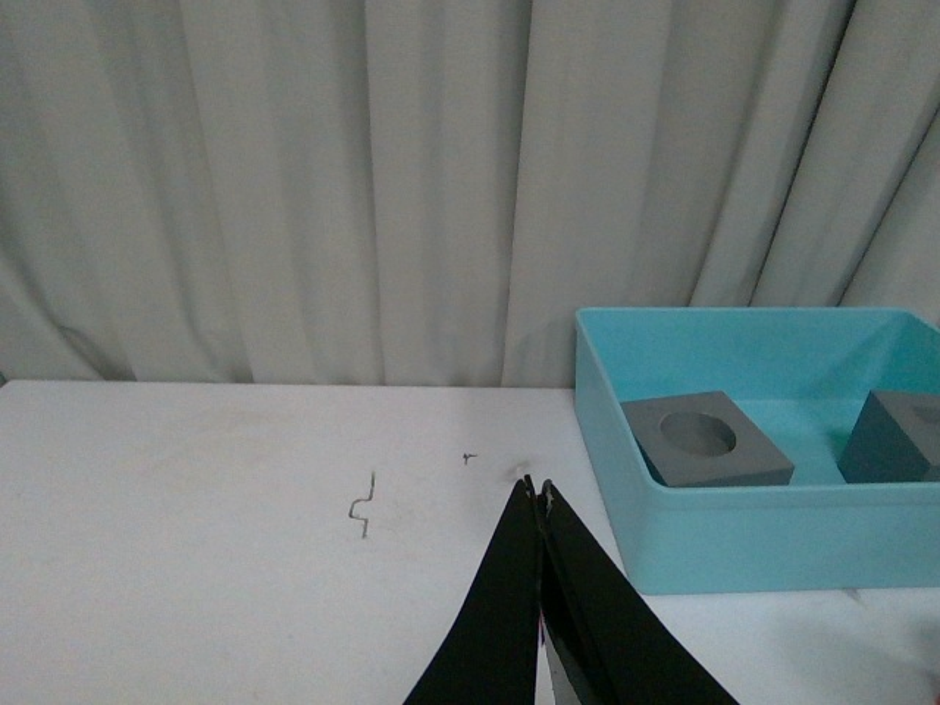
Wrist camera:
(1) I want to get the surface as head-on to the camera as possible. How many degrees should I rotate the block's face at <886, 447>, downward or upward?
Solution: Turn it down by 3 degrees.
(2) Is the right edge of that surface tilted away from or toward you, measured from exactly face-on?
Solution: Toward.
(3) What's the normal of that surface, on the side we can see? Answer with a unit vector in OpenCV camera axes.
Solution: [-0.99, -0.05, 0.10]
